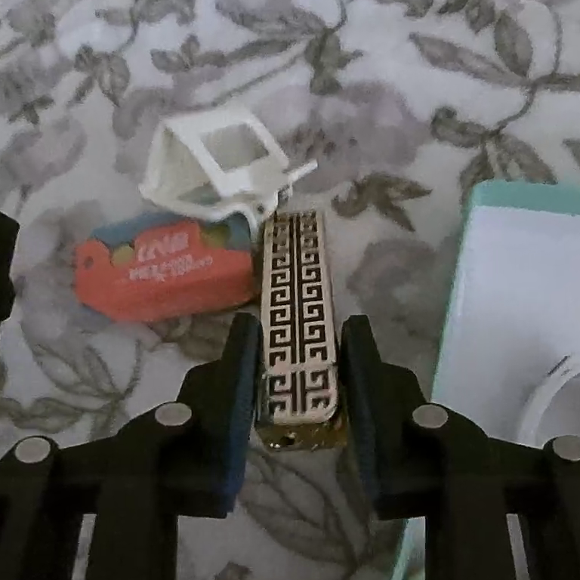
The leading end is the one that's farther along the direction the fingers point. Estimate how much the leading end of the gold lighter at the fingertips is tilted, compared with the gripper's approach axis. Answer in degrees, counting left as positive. 1
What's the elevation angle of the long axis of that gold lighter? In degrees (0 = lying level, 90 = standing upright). 24°
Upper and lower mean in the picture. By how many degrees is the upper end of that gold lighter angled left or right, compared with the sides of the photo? 2° left
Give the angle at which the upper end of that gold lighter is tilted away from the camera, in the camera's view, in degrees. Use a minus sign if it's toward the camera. 40
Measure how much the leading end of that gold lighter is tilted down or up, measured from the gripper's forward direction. 23° up
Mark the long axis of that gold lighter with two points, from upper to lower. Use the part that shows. (x=294, y=211) and (x=301, y=449)
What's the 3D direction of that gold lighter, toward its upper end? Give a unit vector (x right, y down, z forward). x=-0.01, y=-0.75, z=0.67
